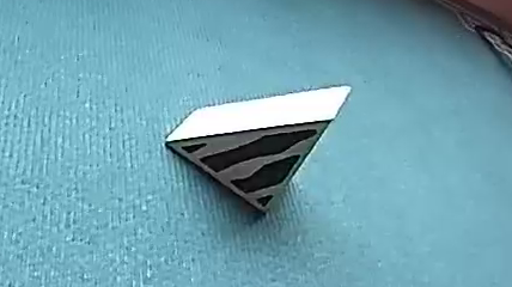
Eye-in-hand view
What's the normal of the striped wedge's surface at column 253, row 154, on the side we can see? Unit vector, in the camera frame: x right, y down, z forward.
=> x=-0.30, y=0.38, z=-0.87
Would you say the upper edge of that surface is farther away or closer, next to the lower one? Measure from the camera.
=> closer
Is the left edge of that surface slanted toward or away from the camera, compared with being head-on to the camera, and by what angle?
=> 20° away
